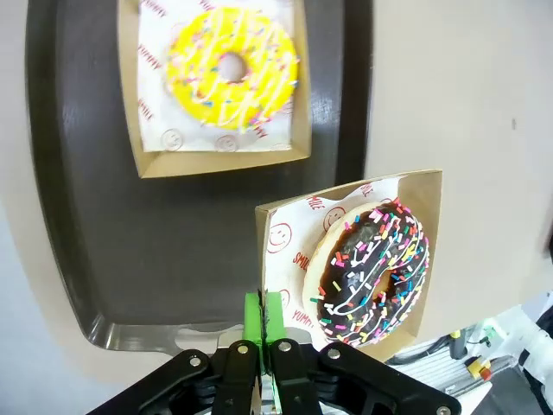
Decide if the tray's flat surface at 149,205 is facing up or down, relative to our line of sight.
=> Down.
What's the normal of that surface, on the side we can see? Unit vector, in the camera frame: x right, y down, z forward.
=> [0.23, 0.36, -0.90]
